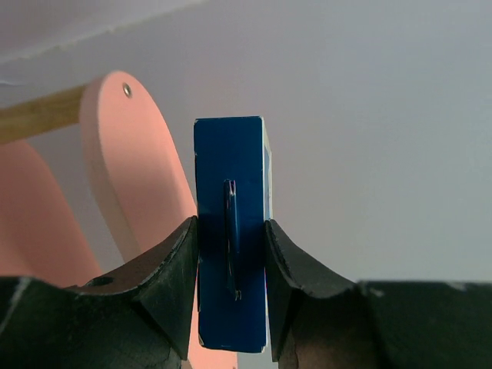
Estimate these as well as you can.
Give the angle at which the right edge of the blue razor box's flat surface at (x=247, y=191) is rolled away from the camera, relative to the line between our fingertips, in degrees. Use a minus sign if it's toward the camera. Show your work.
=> Normal (right, down, forward): (-0.10, 0.01, -1.00)
Line between the fingertips: (1.00, 0.01, -0.01)
Result: -5
